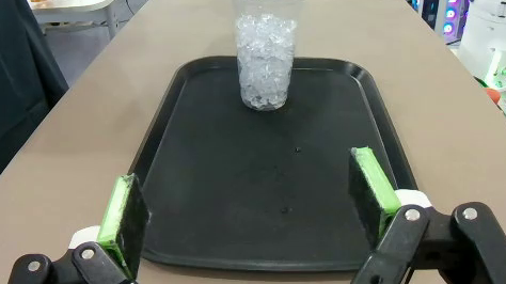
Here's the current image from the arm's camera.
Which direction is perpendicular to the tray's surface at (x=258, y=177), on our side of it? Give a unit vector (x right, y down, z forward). (-0.01, -0.77, -0.64)
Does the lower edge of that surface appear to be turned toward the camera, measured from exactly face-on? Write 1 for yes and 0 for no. 1
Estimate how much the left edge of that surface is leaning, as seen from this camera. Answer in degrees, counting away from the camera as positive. 0
